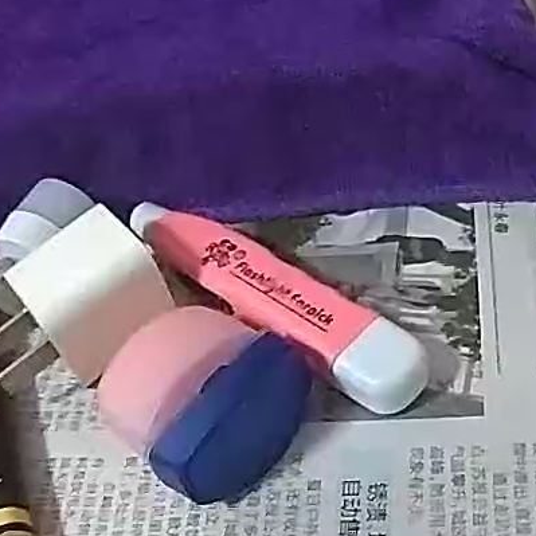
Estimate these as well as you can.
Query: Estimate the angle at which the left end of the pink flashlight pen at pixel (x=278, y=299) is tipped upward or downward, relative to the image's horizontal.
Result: Upward by 32 deg
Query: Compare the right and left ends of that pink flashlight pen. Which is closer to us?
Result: The right end
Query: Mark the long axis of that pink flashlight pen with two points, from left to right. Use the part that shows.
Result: (x=134, y=208) and (x=422, y=391)
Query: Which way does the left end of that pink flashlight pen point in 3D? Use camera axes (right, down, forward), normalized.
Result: (-0.69, -0.43, 0.58)
